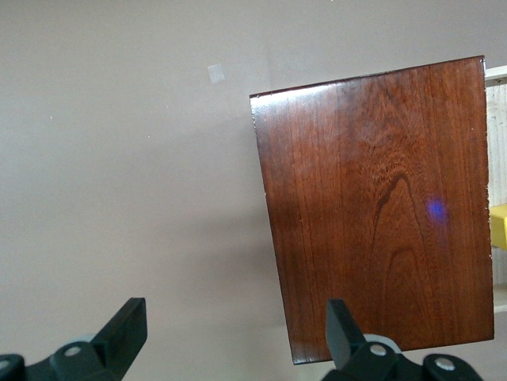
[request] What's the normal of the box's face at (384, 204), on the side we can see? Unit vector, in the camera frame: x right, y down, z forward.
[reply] [-0.04, 0.15, -0.99]
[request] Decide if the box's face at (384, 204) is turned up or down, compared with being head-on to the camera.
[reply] down
